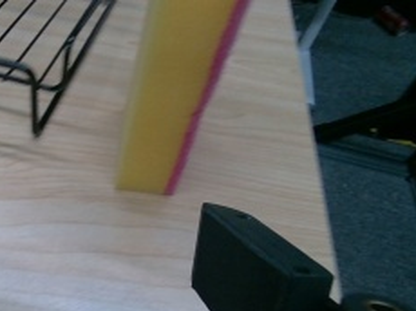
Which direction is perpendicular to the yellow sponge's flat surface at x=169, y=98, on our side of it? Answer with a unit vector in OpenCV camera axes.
x=0.03, y=0.70, z=-0.72
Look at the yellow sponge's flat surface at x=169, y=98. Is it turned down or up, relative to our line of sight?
Down.
